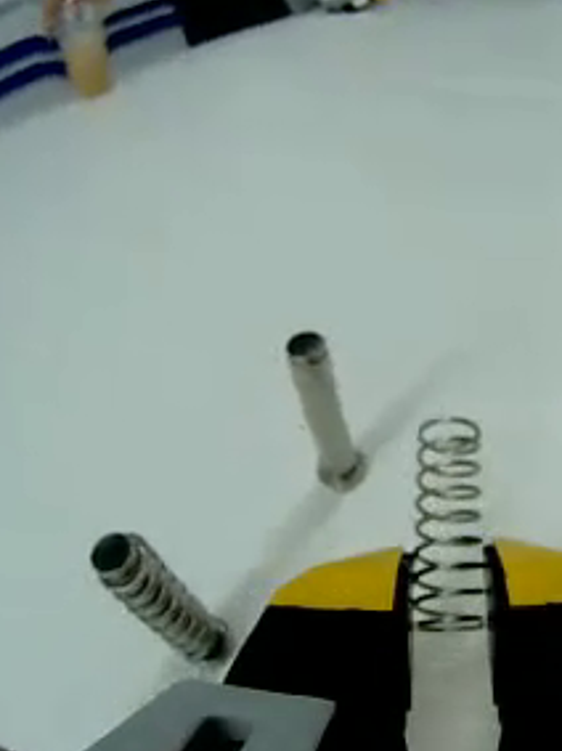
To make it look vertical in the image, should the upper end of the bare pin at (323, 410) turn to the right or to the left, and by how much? Turn it 17° to the right.
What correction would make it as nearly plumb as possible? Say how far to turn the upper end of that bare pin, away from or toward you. Turn it 1° toward me.
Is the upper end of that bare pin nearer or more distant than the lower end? Nearer.
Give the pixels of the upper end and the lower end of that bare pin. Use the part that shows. (300, 332) and (348, 487)
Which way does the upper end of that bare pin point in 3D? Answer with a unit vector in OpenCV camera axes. [-0.24, -0.71, -0.66]
